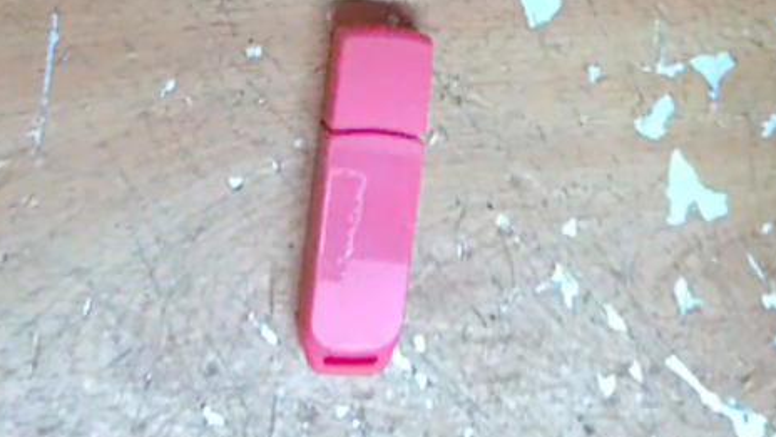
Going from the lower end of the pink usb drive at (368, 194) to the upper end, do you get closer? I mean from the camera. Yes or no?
yes
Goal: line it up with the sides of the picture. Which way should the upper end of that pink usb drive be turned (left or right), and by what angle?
turn it 6° left
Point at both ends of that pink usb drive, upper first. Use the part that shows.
(384, 24) and (350, 377)
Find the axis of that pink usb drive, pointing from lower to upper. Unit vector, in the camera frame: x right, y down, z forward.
x=0.11, y=-0.96, z=-0.25
